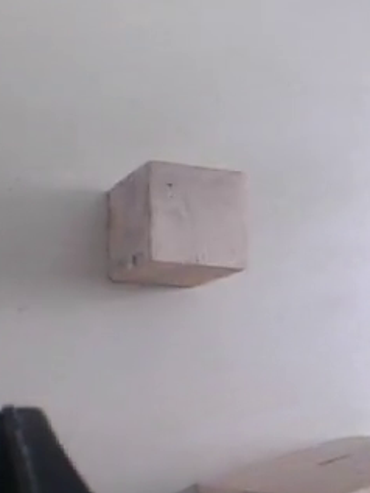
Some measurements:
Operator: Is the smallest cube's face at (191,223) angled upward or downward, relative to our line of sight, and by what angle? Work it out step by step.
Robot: Normal (right, down, forward): x=0.47, y=-0.26, z=-0.84
Result: Up by 19 degrees
